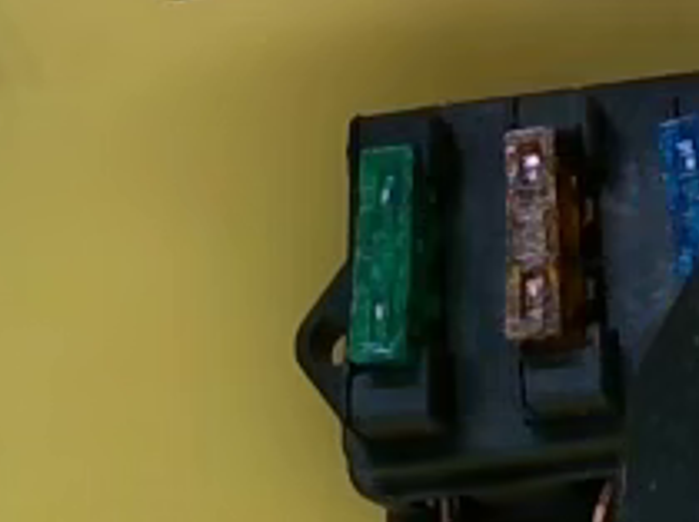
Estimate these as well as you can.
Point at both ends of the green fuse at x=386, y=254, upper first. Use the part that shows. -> x=393, y=147 and x=380, y=364
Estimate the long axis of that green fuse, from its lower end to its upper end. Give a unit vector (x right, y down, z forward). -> (0.04, -0.90, 0.43)
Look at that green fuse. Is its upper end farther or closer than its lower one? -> farther
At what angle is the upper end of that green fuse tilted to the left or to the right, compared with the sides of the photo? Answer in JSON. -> {"direction": "right", "degrees": 3}
